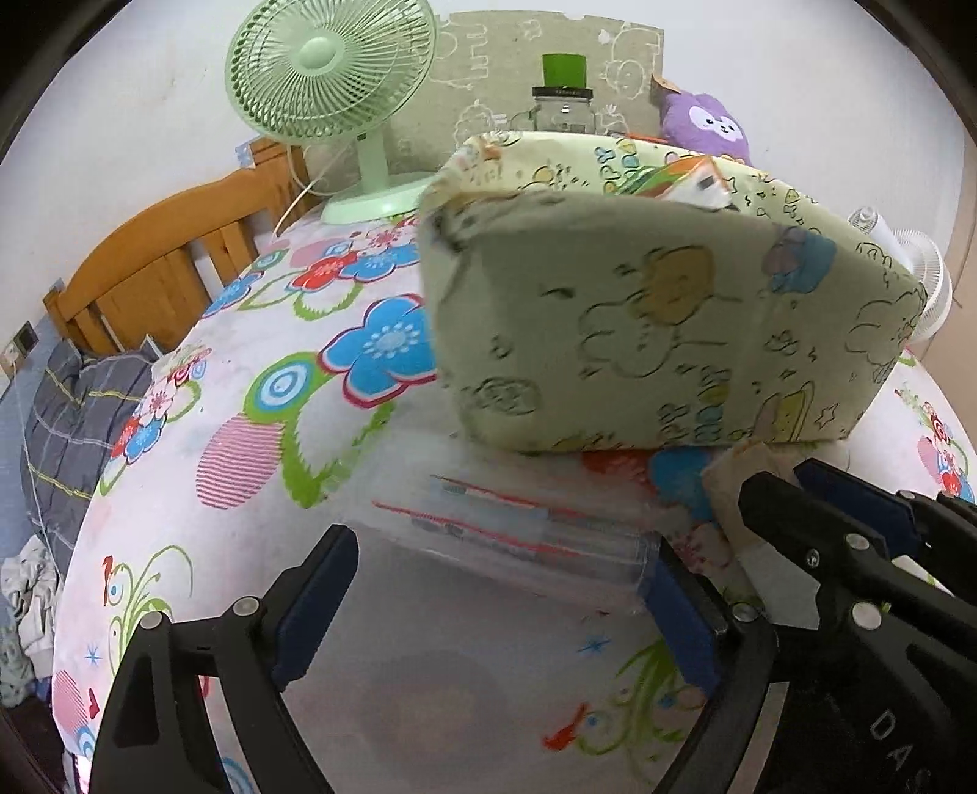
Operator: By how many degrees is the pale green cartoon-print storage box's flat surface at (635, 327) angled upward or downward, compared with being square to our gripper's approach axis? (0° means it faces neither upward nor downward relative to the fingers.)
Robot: 37° down
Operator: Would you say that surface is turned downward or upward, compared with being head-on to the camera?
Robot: down
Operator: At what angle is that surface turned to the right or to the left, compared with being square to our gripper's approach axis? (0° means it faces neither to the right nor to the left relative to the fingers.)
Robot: 1° right
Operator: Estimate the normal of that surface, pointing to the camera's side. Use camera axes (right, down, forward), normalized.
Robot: x=0.01, y=0.74, z=-0.67
